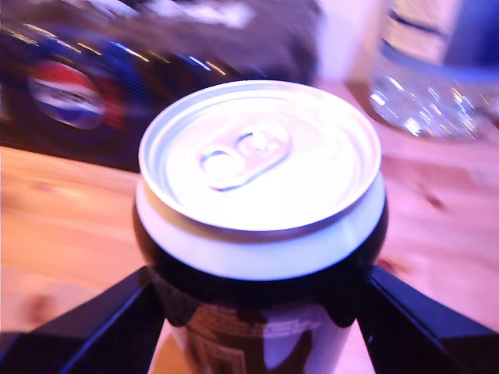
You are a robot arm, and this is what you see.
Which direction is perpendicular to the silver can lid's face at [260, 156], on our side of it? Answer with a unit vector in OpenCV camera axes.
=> (-0.04, -0.69, -0.72)
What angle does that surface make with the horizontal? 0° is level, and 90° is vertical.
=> 7°
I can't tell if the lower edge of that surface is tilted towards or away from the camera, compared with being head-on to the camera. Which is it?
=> Towards
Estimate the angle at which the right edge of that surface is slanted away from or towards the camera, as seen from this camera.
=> 2° towards
